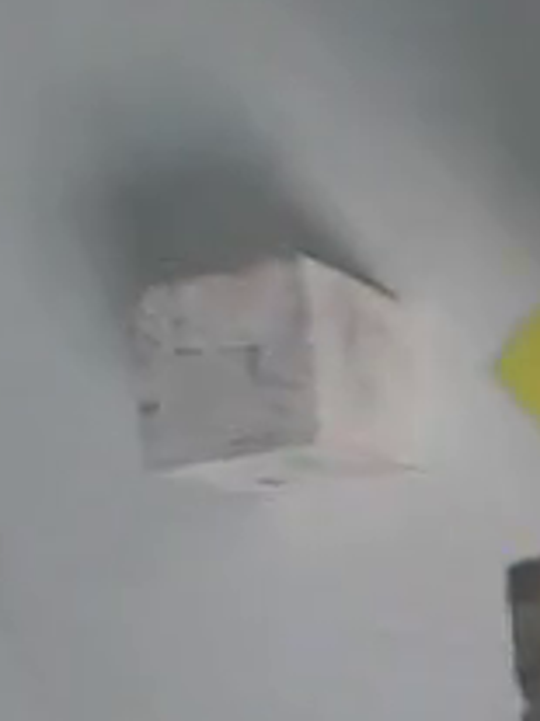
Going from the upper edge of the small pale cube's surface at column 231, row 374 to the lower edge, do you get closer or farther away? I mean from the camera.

Closer

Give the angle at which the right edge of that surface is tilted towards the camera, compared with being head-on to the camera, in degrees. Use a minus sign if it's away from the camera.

34

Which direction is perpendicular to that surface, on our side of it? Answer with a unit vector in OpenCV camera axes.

(-0.54, -0.22, -0.81)

